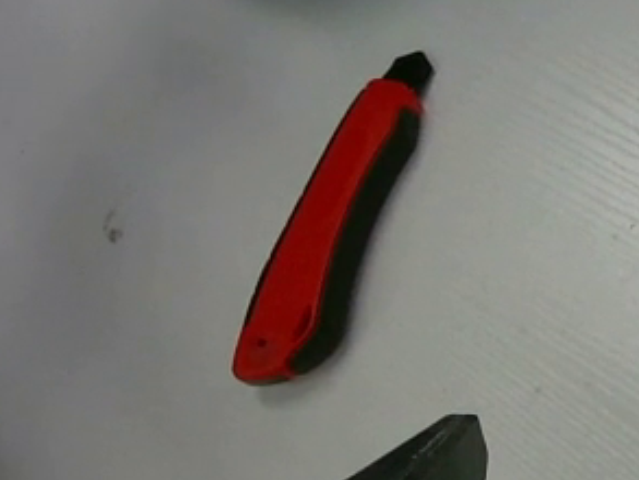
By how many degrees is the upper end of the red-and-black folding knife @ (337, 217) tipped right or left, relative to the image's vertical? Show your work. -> Ends: upper (415, 49); lower (259, 387)
Result: right by 25°
